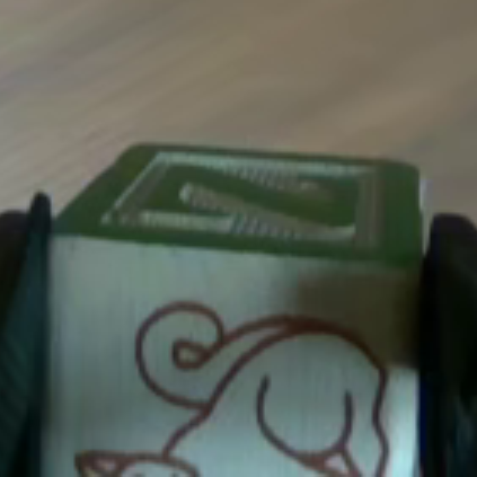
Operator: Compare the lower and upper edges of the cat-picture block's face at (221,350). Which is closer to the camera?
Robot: The upper edge.
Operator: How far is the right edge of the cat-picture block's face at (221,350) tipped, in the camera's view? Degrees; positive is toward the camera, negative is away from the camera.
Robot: 7
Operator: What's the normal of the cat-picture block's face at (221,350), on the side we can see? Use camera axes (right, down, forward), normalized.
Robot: [-0.10, 0.35, -0.93]
